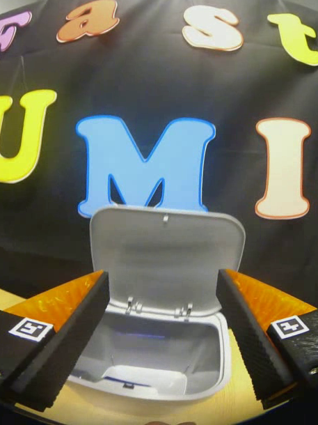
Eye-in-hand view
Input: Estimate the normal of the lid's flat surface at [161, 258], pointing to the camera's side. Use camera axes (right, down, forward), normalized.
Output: x=-0.13, y=0.34, z=-0.93
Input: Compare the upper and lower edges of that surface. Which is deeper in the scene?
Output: the lower edge
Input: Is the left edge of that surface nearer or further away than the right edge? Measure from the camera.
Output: further away
